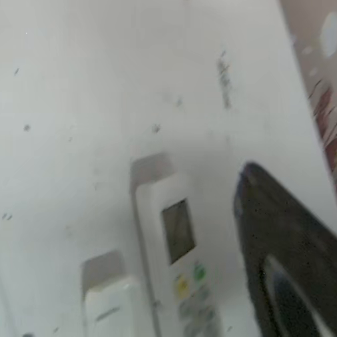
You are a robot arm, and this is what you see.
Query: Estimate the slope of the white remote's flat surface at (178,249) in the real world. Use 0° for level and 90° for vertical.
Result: 1°
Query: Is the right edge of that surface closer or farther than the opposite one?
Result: Farther
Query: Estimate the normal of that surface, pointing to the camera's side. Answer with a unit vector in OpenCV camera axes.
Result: [0.86, -0.11, -0.50]
